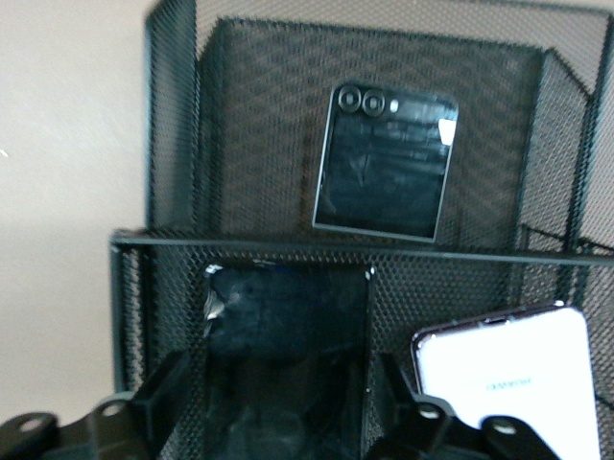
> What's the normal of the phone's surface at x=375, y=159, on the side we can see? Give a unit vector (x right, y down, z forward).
(0.02, 0.14, -0.99)
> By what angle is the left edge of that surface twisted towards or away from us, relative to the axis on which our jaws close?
towards by 1 degree
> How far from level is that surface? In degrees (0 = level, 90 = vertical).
1 degree
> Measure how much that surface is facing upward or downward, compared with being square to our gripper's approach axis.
down by 2 degrees
